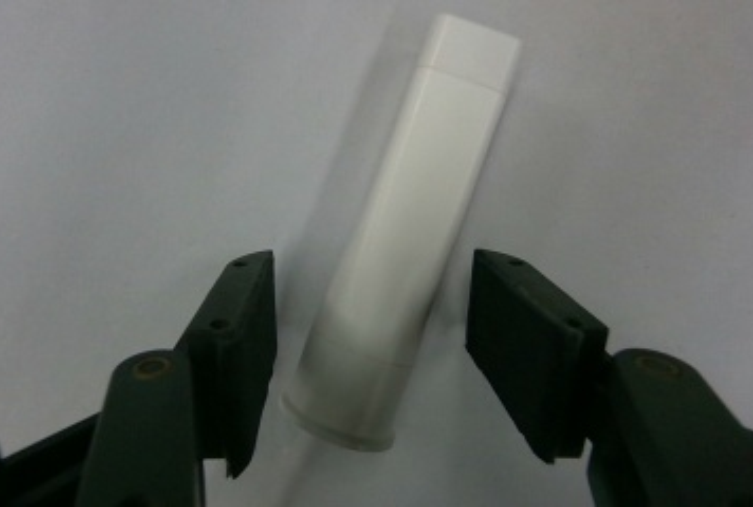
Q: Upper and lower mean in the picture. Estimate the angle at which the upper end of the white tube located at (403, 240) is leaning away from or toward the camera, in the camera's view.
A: 5 deg away.
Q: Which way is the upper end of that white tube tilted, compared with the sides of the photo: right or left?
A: Right.
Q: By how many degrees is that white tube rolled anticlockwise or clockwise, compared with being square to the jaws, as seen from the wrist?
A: 21 deg clockwise.
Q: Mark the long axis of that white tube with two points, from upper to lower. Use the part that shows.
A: (482, 26) and (328, 440)
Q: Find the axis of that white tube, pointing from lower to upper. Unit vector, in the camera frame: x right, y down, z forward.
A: (0.35, -0.94, 0.02)
